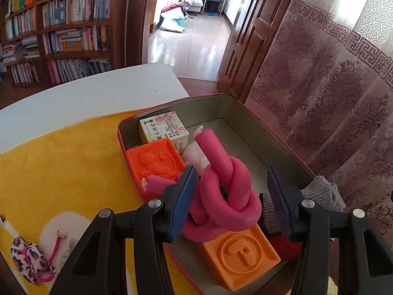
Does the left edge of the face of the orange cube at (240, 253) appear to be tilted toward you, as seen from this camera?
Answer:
yep
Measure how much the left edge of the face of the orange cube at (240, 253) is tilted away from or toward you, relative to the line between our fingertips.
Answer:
toward by 16°
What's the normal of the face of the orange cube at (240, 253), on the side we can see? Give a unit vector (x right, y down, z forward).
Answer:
[0.14, -0.57, -0.81]
